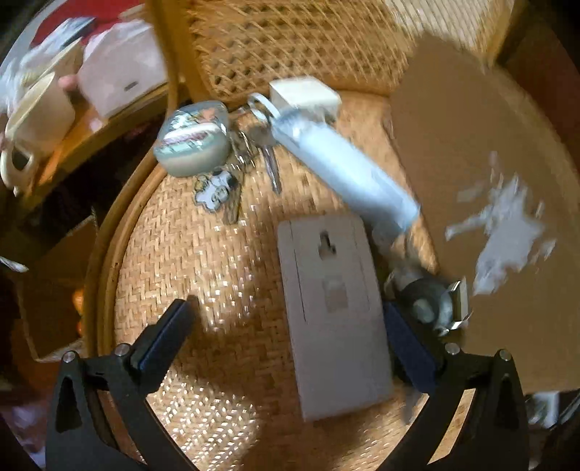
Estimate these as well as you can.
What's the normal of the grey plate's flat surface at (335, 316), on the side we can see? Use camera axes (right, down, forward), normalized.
(-0.01, -0.45, -0.89)
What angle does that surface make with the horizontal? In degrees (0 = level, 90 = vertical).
7°.
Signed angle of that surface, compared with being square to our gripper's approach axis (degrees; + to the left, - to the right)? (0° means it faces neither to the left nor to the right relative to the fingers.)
3
